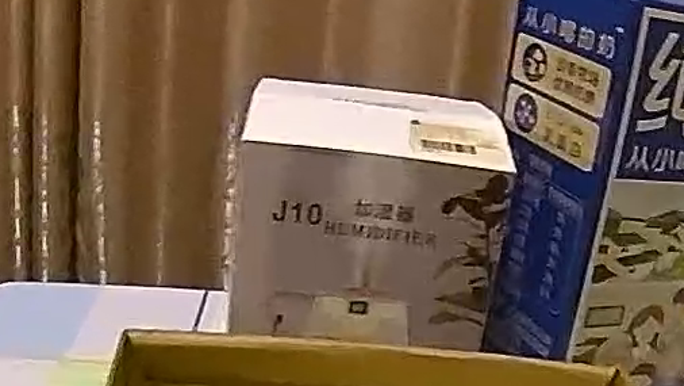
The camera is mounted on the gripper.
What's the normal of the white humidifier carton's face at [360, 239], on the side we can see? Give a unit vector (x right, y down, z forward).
[0.00, 0.32, -0.95]
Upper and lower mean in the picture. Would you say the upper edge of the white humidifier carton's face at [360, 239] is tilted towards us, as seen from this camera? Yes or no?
yes
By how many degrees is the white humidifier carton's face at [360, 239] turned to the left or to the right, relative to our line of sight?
1° right
